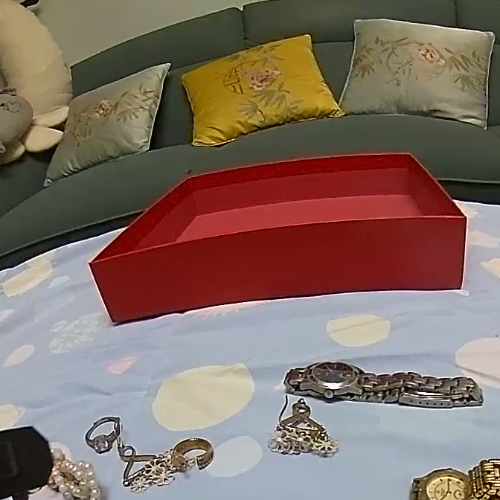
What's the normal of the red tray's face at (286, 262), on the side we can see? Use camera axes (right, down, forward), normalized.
x=-0.15, y=0.38, z=-0.91
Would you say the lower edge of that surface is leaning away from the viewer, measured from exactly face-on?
Yes.
